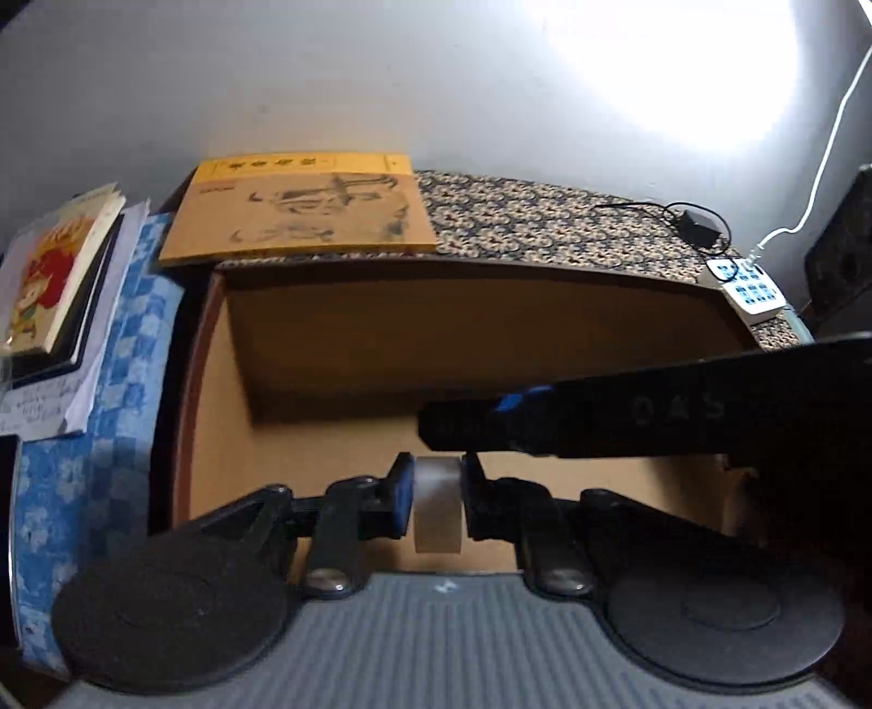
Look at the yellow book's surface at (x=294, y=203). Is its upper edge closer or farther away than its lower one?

Farther away.

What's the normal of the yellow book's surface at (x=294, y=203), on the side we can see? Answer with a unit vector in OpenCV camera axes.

x=0.20, y=-0.57, z=-0.80

